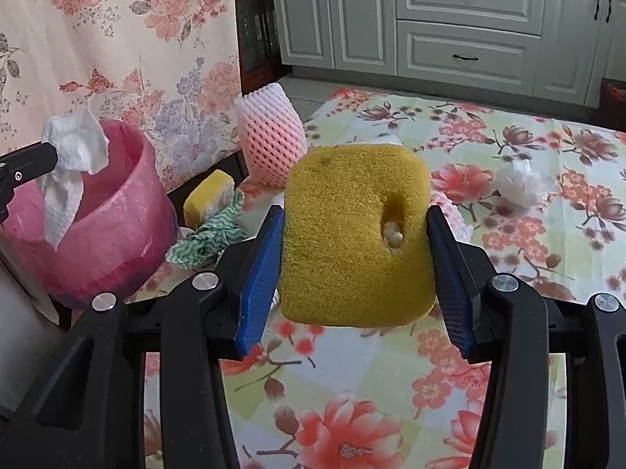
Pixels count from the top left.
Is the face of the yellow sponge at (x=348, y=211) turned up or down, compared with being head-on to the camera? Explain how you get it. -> Normal (right, down, forward): [-0.18, -0.37, -0.91]
Result: Up.
